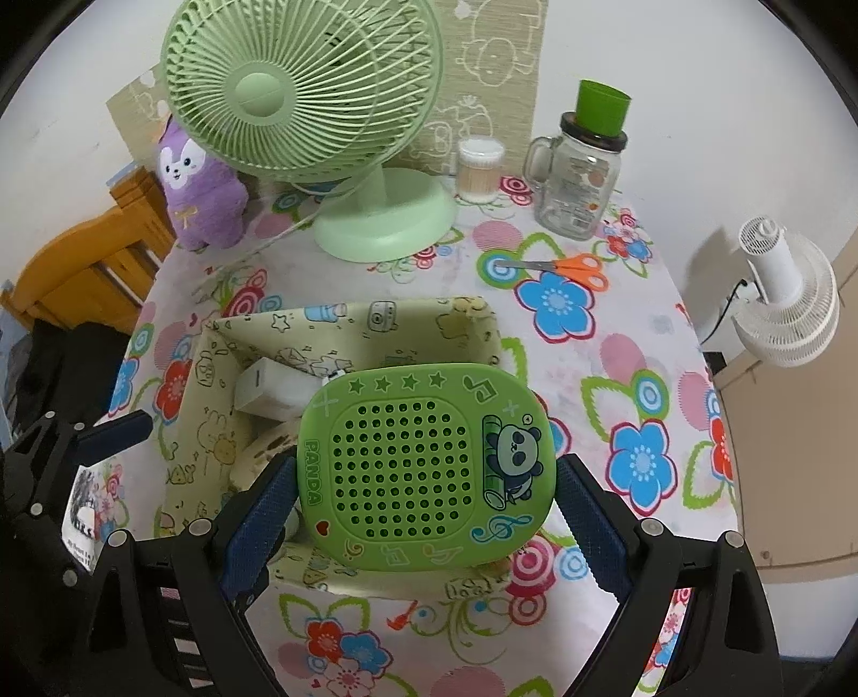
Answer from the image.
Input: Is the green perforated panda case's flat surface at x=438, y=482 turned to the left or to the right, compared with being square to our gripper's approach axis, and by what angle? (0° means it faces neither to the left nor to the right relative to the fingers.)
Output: 2° to the left.
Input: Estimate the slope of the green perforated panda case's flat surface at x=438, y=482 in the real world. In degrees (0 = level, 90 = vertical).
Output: 10°.
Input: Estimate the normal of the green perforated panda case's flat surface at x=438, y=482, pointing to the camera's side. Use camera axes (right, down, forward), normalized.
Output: x=-0.01, y=-0.34, z=-0.94
